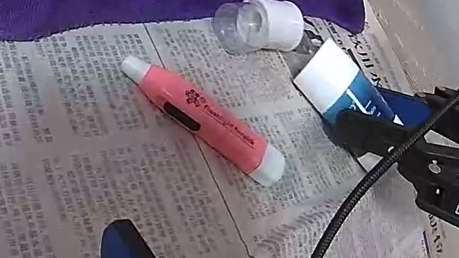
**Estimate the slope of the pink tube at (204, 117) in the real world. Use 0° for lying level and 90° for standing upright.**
1 degree

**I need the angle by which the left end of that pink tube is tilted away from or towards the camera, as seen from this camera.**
9 degrees towards

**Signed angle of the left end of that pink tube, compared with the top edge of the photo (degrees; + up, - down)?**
37

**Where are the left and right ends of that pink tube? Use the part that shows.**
(124, 59) and (280, 178)

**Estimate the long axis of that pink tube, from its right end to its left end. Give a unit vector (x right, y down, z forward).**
[-0.79, -0.58, -0.22]

